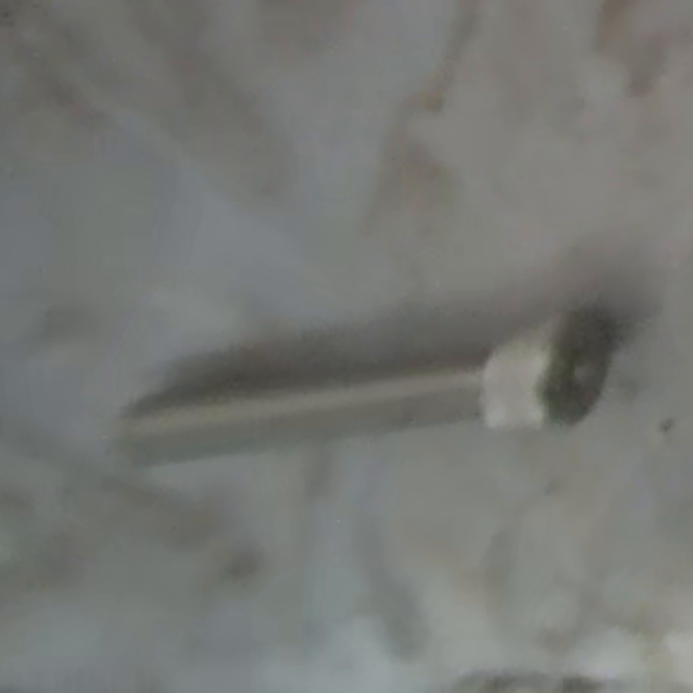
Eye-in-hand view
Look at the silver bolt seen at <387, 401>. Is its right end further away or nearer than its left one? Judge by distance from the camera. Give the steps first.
Ends: right <608, 370>; left <114, 438>
Axis, left to right (right, down, forward): (0.70, 0.00, -0.71)
Result: Nearer.
